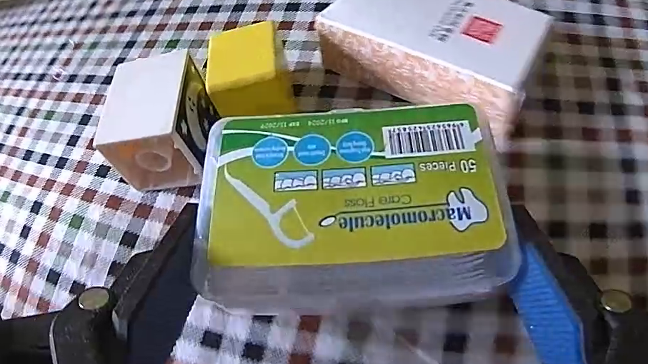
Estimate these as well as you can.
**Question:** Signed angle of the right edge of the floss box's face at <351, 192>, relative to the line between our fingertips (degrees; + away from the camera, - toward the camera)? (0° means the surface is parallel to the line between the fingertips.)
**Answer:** -4

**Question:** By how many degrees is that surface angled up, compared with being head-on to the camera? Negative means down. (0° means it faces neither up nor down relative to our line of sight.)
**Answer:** 27

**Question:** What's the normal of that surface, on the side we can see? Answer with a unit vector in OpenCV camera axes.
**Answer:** x=-0.11, y=-0.48, z=-0.87

